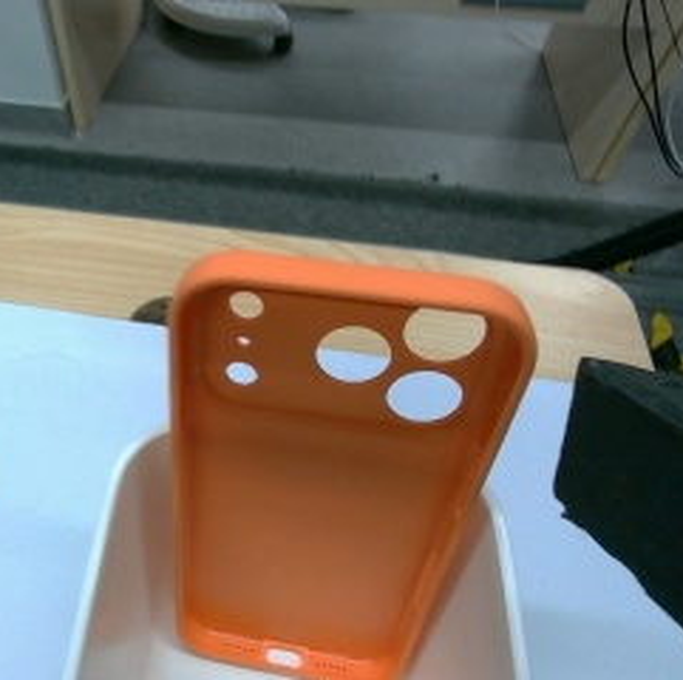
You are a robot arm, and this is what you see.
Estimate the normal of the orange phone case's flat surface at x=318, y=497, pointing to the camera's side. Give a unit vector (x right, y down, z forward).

x=-0.03, y=0.58, z=-0.82

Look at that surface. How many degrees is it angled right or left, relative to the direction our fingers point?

left by 12°

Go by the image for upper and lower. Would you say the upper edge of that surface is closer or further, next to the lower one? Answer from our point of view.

closer

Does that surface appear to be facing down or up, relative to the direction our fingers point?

down

